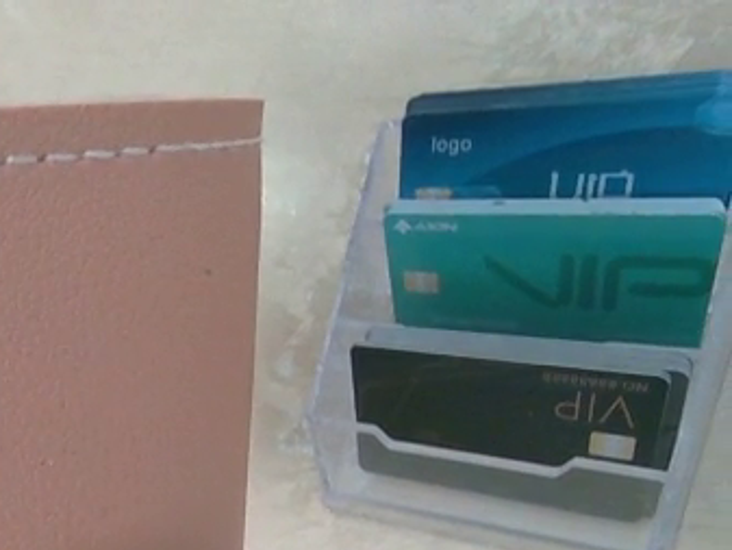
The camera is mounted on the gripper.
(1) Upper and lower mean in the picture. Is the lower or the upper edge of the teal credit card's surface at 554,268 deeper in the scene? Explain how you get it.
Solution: Normal (right, down, forward): (-0.33, 0.55, -0.77)
Result: lower
